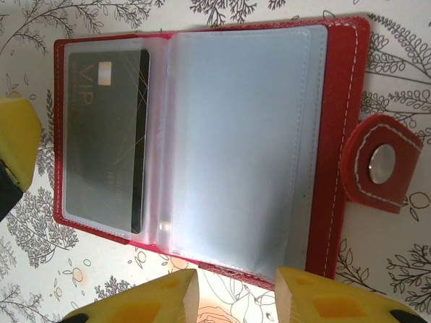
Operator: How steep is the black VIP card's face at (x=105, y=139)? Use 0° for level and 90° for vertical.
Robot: 1°
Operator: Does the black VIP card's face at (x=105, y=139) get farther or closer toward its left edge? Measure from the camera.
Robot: farther
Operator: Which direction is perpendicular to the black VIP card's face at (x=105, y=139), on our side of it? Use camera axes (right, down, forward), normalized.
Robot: (-0.46, 0.05, -0.88)
